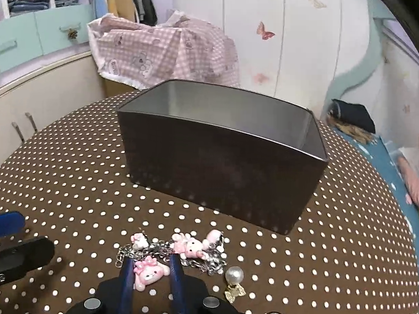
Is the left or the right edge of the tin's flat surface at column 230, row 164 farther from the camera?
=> The left edge.
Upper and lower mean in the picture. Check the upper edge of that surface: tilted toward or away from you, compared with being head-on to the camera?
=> Toward me.
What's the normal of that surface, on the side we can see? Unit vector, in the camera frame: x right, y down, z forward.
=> (-0.30, 0.52, -0.80)
